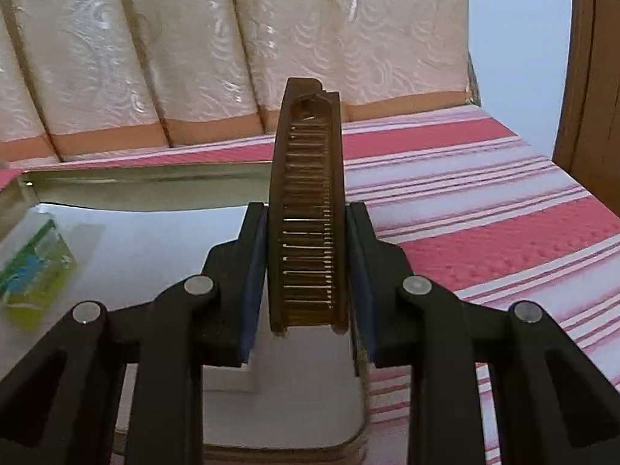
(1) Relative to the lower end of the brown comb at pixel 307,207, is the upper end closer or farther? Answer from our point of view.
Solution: farther
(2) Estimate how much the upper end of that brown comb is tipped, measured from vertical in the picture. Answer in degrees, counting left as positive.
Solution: 0
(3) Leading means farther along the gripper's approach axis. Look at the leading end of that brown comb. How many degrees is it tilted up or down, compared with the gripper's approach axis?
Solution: up by 34 degrees
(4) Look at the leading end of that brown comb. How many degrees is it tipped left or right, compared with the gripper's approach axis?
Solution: right by 1 degree
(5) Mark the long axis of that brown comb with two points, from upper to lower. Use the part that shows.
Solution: 308,78 and 305,334
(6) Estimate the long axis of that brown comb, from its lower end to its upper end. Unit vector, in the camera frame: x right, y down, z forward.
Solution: x=0.00, y=-0.92, z=0.39
